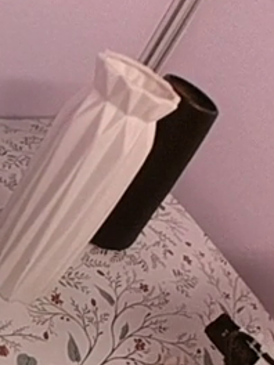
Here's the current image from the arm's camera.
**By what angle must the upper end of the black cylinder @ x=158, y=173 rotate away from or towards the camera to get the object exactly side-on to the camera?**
Turn it away from the camera by 24 deg.

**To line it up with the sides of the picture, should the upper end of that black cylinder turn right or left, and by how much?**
Turn it left by 31 deg.

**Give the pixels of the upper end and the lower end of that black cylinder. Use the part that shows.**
x=205, y=92 and x=107, y=253

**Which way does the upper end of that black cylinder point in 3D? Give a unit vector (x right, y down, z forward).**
x=0.47, y=-0.77, z=-0.43

